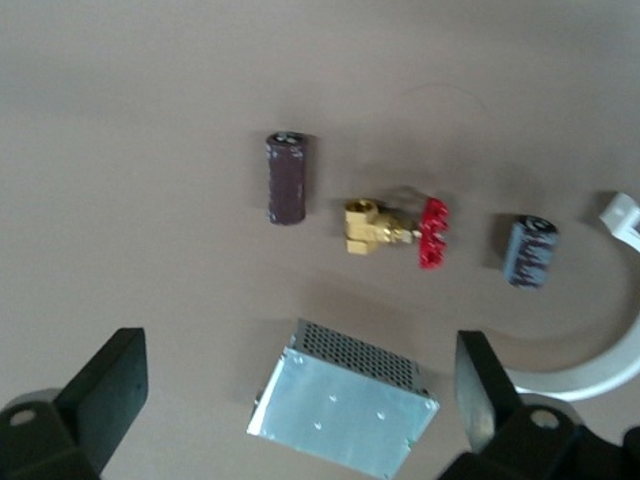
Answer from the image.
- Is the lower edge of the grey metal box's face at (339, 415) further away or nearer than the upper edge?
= Further away
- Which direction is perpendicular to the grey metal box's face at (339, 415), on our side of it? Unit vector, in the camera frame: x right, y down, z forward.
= [-0.09, 0.48, -0.87]
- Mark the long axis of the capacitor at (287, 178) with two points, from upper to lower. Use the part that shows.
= (287, 132) and (287, 224)
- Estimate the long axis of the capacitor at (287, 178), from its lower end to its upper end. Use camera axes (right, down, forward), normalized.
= [0.02, -0.89, -0.46]
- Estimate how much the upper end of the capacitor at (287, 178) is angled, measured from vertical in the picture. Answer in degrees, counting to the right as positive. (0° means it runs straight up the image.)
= 0
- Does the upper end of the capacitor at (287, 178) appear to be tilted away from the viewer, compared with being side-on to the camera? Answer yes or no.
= No
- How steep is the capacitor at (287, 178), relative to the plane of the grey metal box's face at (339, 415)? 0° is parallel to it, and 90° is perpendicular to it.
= 2 deg
